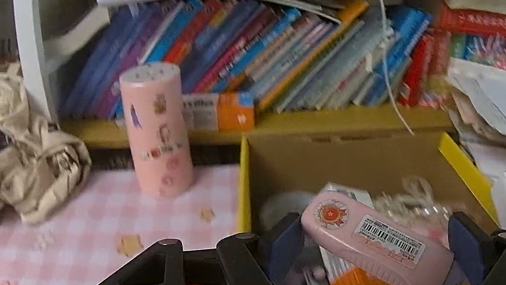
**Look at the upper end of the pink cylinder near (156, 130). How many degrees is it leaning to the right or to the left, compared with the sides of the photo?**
to the left by 9 deg

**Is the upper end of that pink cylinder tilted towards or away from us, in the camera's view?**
towards us

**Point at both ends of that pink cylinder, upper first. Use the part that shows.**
(149, 63) and (169, 197)

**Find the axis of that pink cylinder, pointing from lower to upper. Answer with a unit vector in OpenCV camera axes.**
(-0.03, -0.88, -0.48)

